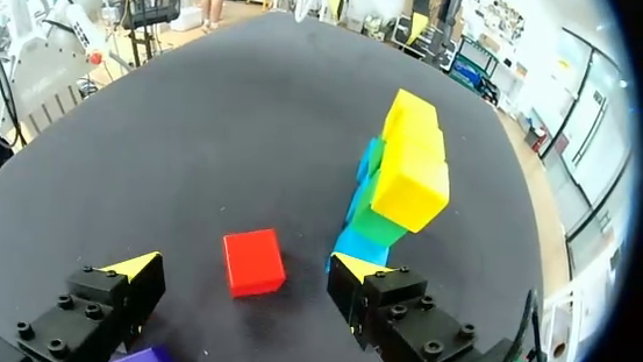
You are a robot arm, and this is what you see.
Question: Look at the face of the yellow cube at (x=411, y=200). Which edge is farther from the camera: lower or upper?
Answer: lower

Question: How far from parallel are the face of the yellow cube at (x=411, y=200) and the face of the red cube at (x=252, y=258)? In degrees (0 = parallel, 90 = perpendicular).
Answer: 87°

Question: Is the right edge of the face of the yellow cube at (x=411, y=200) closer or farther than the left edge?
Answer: closer

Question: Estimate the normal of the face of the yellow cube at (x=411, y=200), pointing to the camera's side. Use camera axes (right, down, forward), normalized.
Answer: x=-0.39, y=0.62, z=-0.69

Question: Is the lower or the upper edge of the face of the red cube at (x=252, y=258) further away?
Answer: upper

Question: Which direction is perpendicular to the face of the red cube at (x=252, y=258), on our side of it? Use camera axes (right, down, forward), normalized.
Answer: x=0.26, y=-0.59, z=-0.76

